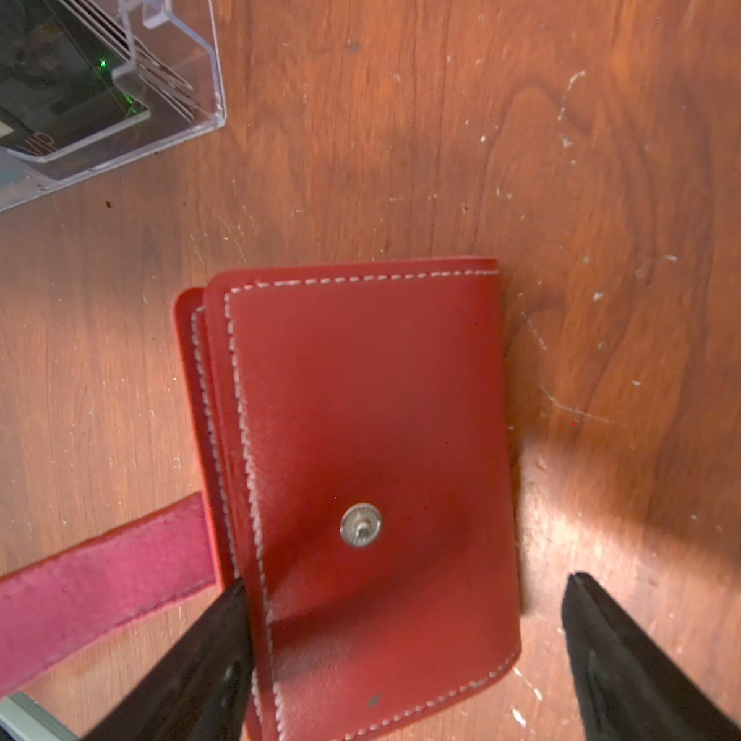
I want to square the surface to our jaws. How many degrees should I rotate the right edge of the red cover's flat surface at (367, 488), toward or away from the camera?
turn it toward the camera by 22°
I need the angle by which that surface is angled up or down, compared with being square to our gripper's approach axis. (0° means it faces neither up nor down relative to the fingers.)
up by 21°
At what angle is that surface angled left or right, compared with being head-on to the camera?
right by 18°
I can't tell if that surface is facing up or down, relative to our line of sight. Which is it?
down
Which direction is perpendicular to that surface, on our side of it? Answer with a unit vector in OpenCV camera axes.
x=0.29, y=0.11, z=-0.95
